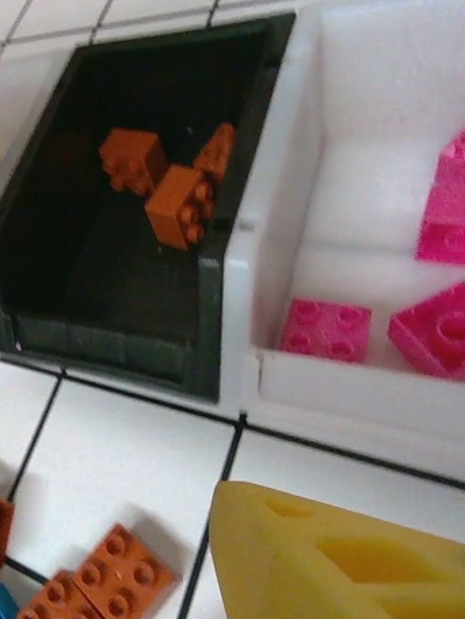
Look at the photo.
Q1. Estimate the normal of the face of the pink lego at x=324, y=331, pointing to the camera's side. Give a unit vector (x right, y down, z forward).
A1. (-0.08, -0.50, -0.86)

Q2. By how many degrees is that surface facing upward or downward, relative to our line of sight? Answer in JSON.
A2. {"direction": "up", "degrees": 28}

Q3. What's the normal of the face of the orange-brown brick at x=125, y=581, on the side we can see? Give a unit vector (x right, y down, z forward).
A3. (-0.12, -0.50, -0.86)

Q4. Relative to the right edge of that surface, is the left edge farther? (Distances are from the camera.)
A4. Yes

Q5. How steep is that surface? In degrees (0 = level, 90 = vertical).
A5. 3°

